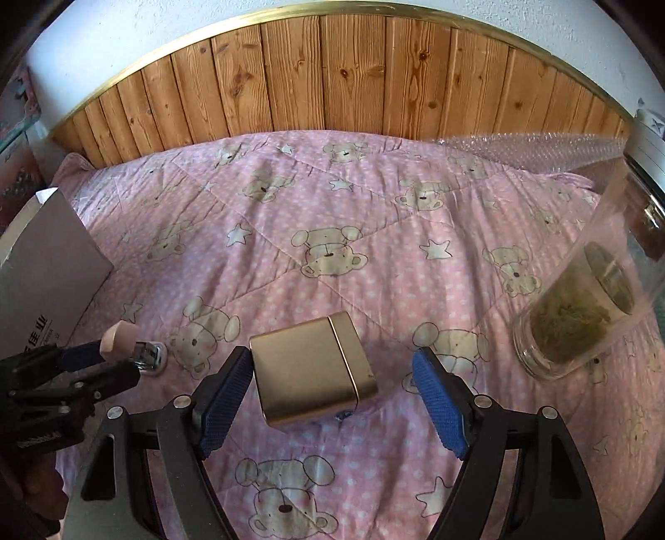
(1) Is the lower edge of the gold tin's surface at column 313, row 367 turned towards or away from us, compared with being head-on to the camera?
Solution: towards us
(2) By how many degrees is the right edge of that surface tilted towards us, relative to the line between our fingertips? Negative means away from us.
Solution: 4
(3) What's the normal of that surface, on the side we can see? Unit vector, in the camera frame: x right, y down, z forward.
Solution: (-0.06, -0.63, -0.78)
